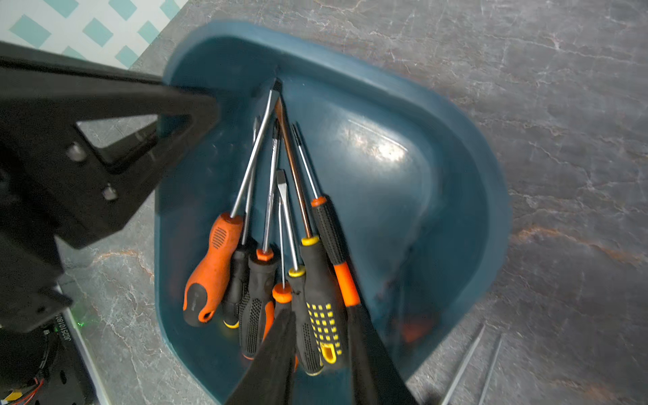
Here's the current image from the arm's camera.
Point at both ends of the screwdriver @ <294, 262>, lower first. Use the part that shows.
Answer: <312, 376> and <280, 169>
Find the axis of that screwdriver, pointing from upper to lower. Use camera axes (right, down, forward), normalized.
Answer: [0.16, 0.99, 0.01]
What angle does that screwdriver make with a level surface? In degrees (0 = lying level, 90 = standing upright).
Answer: 17°
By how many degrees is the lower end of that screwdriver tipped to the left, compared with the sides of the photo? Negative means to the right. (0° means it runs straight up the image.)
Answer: -9
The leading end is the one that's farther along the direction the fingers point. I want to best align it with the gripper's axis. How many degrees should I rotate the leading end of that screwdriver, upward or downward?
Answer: turn it 63° down
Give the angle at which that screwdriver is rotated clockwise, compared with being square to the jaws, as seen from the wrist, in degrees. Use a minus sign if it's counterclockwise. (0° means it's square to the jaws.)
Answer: -11
